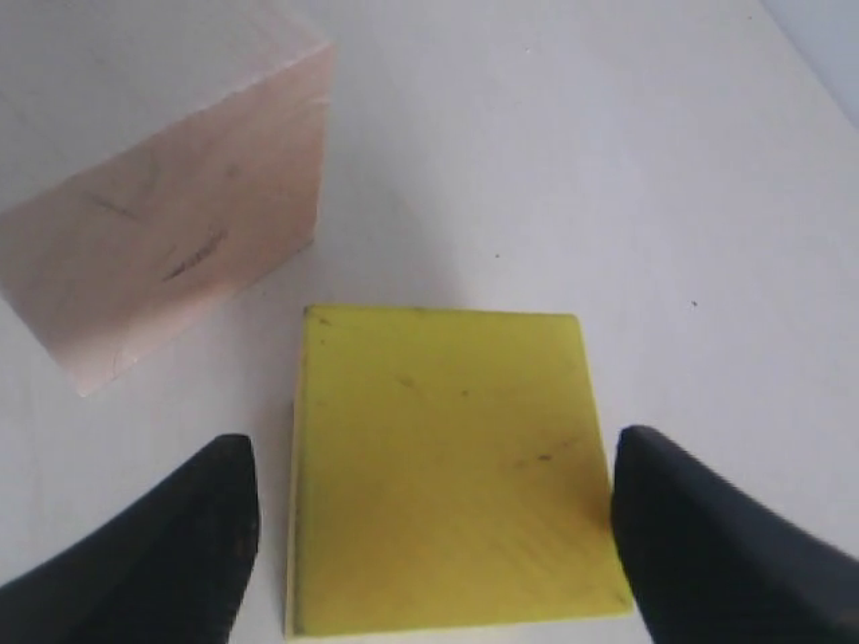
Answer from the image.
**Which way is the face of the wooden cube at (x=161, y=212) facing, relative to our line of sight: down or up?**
Down

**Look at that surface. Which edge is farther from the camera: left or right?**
The right edge

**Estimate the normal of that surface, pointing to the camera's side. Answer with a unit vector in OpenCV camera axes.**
[0.68, 0.72, -0.17]

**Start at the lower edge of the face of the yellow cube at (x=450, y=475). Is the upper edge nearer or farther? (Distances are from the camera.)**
Farther

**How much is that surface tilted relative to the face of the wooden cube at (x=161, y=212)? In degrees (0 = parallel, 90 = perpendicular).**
88°

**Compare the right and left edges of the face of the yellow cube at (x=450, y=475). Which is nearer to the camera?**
The left edge

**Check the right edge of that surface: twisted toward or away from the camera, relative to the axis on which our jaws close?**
Away from the camera

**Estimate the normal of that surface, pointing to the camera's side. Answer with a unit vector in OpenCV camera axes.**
[0.19, -0.44, -0.88]

